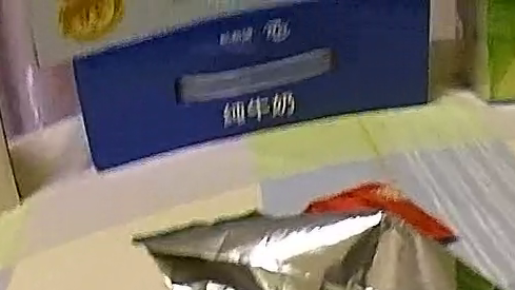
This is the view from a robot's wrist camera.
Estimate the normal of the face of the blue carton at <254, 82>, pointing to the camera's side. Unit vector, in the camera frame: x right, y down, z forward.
x=0.06, y=0.28, z=-0.96
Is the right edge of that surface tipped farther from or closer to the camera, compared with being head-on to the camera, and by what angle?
farther by 3°
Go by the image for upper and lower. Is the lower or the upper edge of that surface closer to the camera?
upper
